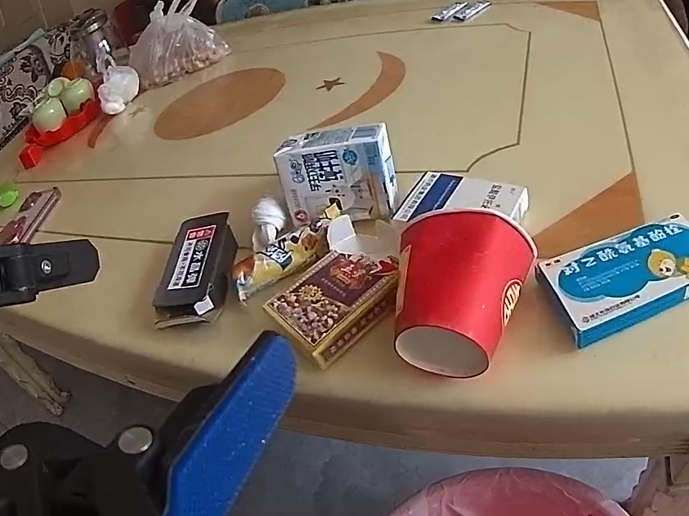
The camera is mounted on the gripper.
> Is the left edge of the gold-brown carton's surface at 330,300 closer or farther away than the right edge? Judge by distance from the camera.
farther away
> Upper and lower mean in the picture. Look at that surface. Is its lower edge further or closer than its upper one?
closer
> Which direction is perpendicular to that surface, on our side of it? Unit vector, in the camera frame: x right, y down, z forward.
x=-0.26, y=-0.70, z=-0.67
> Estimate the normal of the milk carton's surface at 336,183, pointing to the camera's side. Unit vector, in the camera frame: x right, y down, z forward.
x=-0.16, y=0.55, z=-0.82
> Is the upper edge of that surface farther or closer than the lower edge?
closer
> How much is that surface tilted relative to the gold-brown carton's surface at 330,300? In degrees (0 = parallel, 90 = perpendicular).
78°
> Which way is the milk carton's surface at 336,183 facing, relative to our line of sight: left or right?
left
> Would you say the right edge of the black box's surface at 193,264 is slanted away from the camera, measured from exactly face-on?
no
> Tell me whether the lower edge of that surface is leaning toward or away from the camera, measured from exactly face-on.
toward the camera
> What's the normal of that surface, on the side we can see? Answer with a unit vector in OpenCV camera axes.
x=-0.26, y=-0.70, z=-0.66
